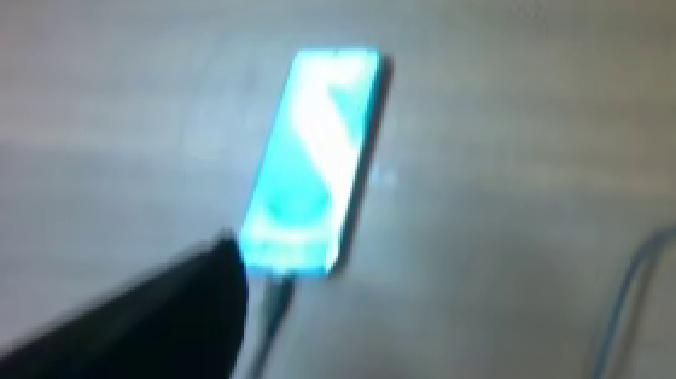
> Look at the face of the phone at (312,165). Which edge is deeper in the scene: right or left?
the left edge
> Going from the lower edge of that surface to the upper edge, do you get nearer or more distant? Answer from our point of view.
more distant
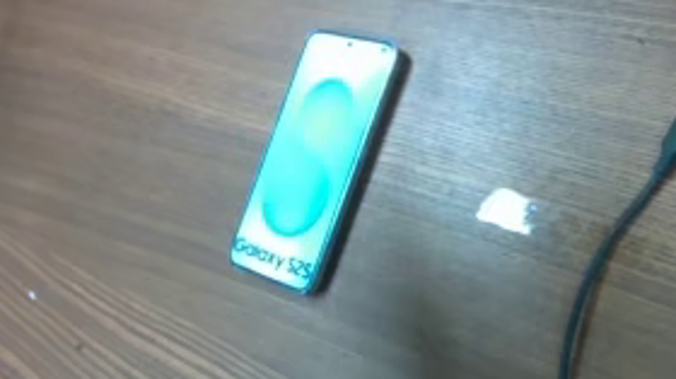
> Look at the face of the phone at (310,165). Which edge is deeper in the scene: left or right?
the left edge
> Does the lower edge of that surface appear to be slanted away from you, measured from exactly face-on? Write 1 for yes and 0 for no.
0
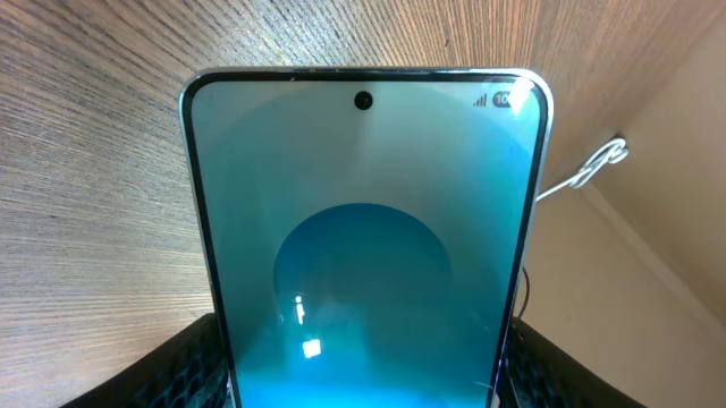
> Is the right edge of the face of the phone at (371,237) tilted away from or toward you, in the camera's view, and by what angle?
1 degree toward me
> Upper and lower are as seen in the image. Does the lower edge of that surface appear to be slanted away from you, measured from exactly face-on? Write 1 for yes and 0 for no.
1
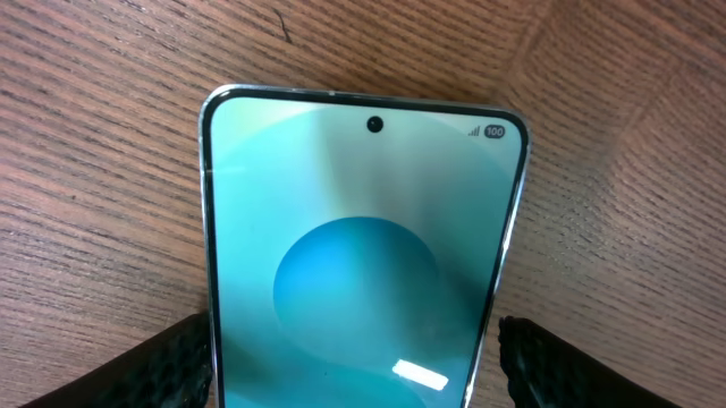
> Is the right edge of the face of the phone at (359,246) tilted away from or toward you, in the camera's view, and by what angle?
4 degrees away from me
